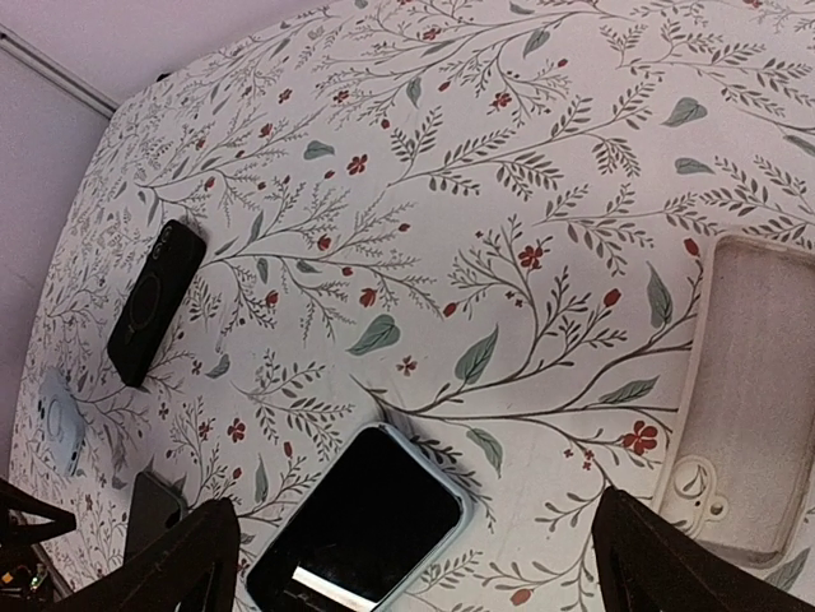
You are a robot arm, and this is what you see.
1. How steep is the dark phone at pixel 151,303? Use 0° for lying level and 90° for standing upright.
0 degrees.
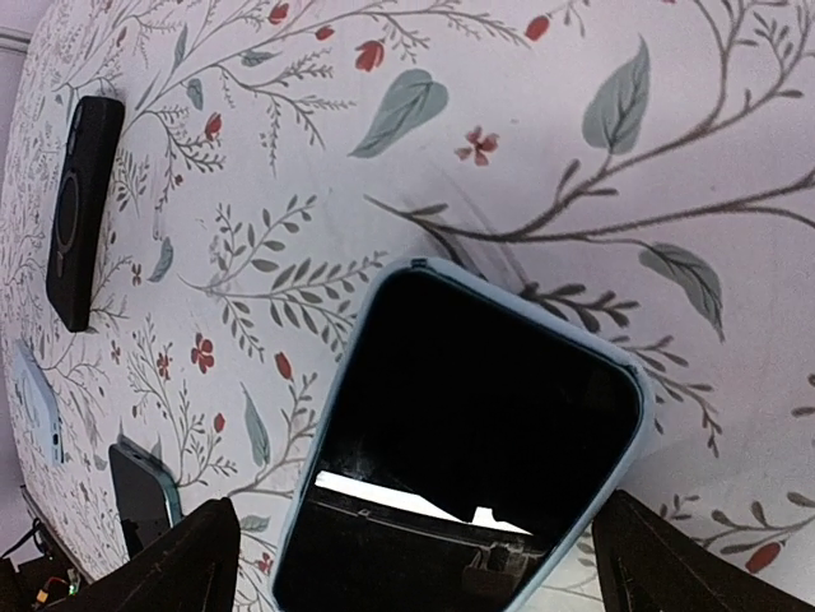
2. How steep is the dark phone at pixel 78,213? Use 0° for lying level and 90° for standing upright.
0 degrees.
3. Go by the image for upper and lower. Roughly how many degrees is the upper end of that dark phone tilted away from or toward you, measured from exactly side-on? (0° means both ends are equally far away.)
11 degrees toward me.
